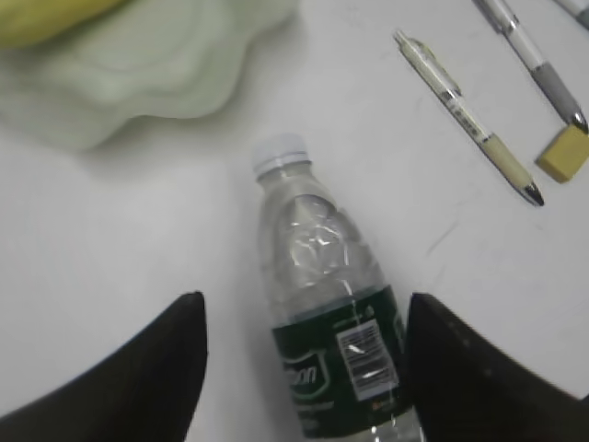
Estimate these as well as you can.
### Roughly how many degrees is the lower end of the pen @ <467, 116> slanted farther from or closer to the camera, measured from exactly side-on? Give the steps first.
Ends: lower <540, 206>; upper <398, 30>
Axis, upper to lower (right, down, forward): x=0.58, y=0.81, z=-0.11
Result: closer to the camera by 4 deg

